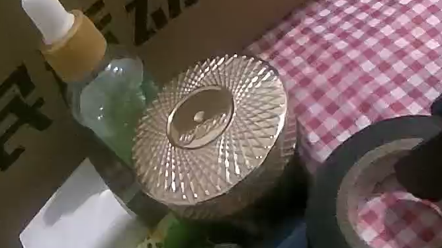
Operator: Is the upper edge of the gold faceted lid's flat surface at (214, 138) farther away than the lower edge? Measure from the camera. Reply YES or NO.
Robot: YES
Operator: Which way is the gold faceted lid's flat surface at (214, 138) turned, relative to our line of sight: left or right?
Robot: Left
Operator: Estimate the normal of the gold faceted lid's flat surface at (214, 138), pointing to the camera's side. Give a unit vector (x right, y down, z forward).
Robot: [-0.41, -0.46, -0.79]
